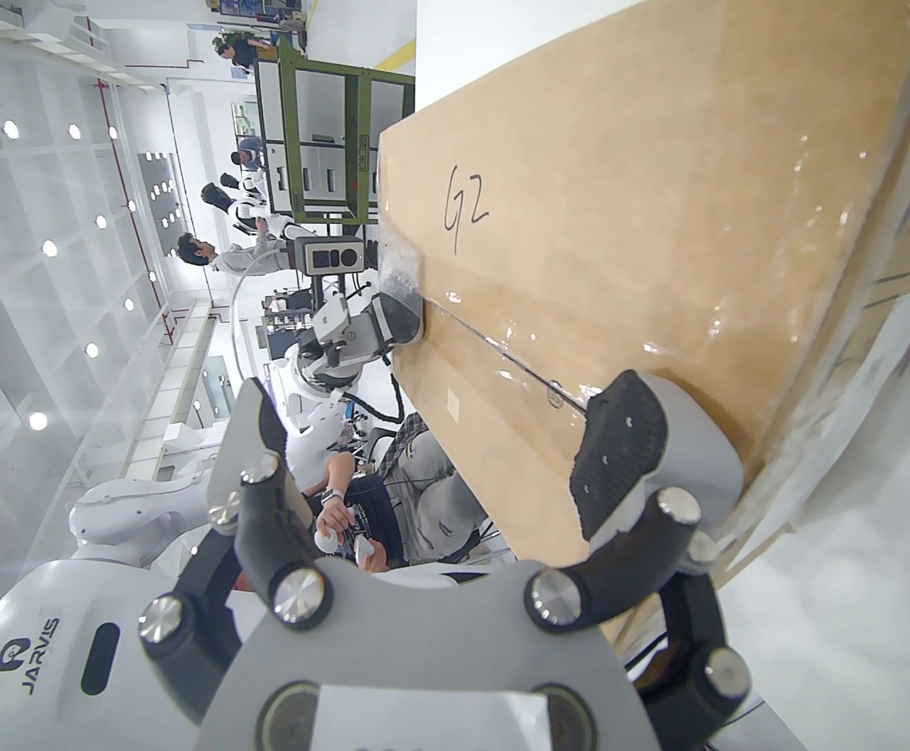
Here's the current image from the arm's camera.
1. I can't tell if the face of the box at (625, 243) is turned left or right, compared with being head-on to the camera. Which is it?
Left
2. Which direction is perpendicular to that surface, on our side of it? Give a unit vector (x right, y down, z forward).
x=-0.90, y=0.20, z=-0.38
